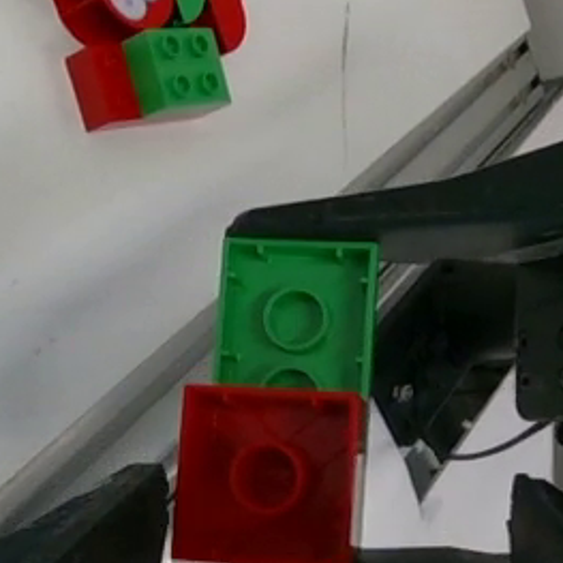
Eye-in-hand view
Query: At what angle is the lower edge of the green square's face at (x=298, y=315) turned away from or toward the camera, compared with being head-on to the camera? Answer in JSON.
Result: {"direction": "toward", "degrees": 11}
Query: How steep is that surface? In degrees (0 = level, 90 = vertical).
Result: 51 degrees
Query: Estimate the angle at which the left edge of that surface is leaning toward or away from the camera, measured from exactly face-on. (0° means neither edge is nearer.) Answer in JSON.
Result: {"direction": "away", "degrees": 6}
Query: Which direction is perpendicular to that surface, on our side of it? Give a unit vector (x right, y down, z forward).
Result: x=-0.12, y=-0.23, z=-0.97
